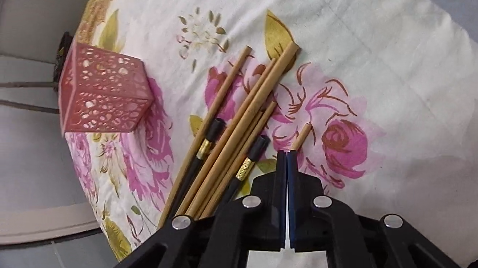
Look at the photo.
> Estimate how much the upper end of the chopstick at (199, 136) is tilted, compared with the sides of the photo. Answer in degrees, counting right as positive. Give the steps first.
Ends: upper (249, 46); lower (158, 229)
Result: 26
